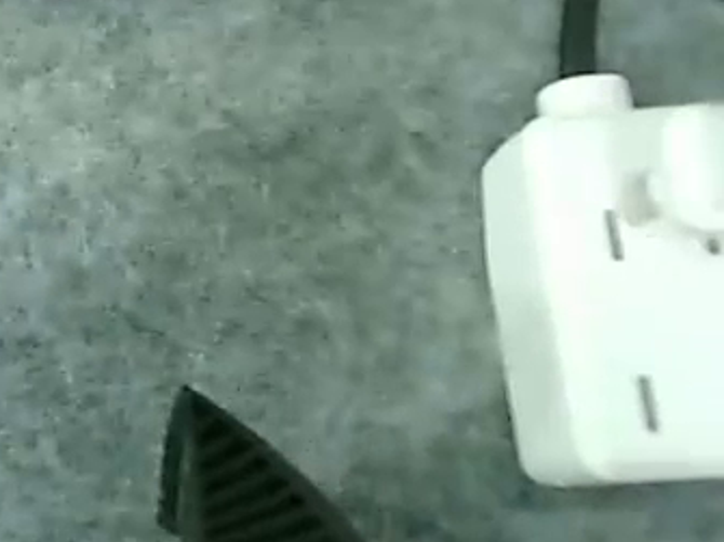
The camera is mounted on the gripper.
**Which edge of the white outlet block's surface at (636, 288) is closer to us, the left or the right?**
the left edge

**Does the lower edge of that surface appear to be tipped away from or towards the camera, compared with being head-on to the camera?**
towards the camera

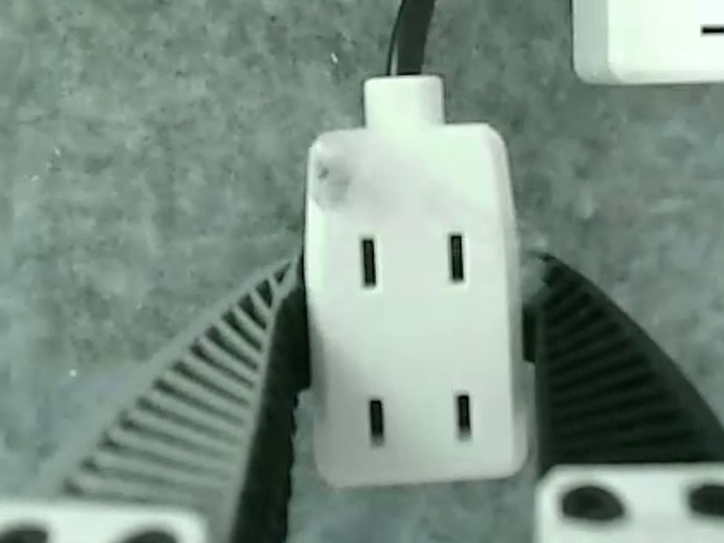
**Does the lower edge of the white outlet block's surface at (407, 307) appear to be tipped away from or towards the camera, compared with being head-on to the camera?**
away from the camera

